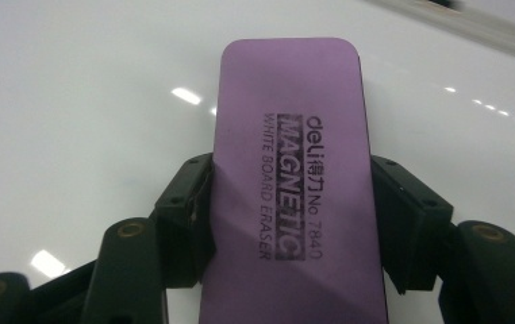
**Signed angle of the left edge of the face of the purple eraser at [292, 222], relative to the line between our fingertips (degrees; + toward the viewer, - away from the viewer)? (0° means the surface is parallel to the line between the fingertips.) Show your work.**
Normal (right, down, forward): (-0.09, -0.27, -0.96)
Line between the fingertips: (1.00, 0.01, 0.00)
Result: -5

